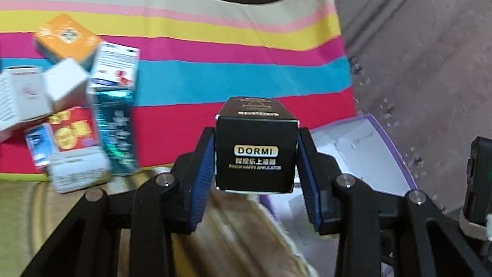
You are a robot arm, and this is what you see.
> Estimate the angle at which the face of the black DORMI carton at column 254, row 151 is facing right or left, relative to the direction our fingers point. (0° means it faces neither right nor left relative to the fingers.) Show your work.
Normal (right, down, forward): x=-0.04, y=0.28, z=-0.96
Fingers: x=0.03, y=-0.52, z=0.86
Result: 0°.
